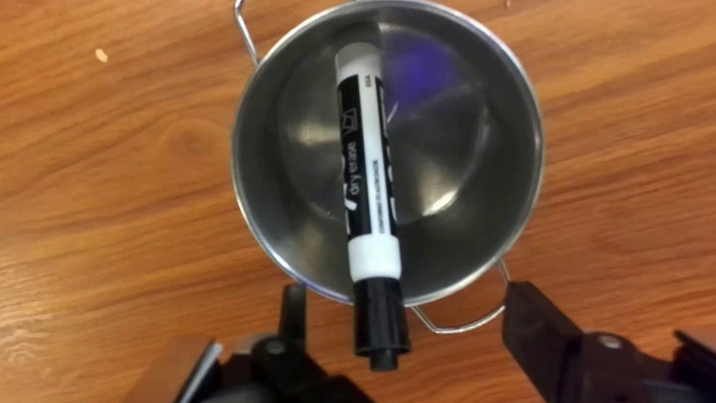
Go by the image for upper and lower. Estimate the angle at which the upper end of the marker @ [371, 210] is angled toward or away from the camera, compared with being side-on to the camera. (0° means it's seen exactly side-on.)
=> Away by 24 degrees
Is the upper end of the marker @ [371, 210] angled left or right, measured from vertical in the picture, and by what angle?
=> Left by 4 degrees
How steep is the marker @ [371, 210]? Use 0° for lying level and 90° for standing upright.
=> 39 degrees
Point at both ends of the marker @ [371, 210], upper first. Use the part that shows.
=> [358, 42] and [383, 371]
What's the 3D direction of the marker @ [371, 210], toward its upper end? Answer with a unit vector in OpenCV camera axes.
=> [-0.07, -0.92, 0.39]
